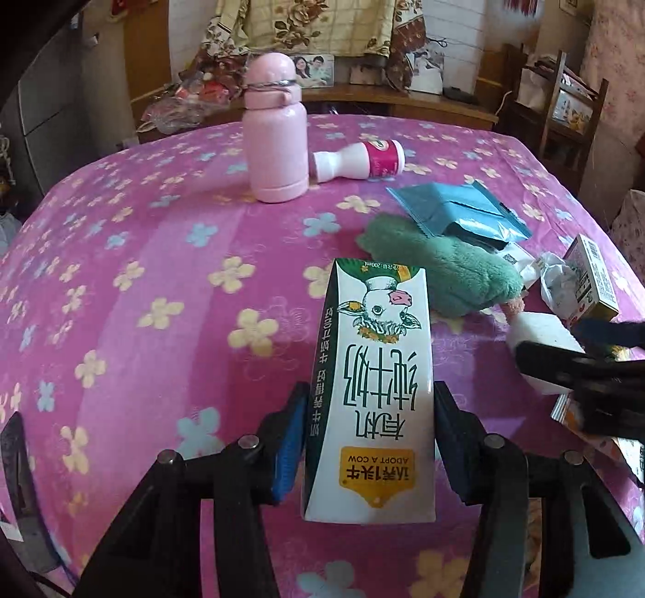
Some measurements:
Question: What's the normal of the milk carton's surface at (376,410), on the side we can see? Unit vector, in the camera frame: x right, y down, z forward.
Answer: [-0.02, -0.53, -0.85]

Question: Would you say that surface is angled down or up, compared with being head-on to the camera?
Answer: Up

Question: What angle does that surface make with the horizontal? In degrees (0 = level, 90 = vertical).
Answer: 8°

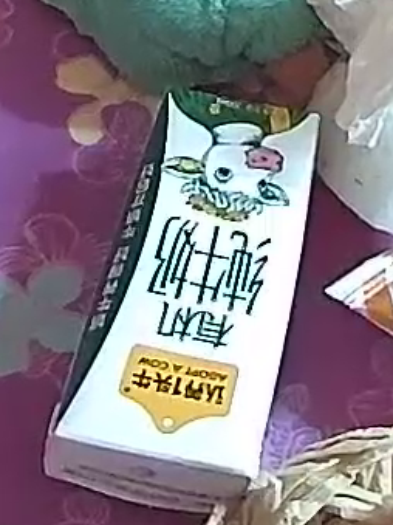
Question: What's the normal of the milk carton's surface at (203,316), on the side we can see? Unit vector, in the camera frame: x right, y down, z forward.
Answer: [0.15, -0.52, -0.84]

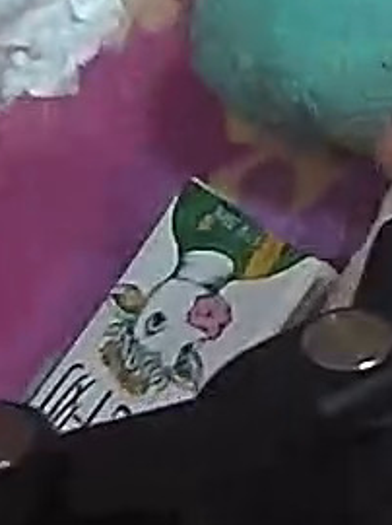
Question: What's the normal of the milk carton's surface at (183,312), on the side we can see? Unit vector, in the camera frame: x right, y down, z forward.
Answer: [-0.53, -0.46, -0.71]

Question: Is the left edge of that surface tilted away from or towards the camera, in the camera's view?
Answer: Away

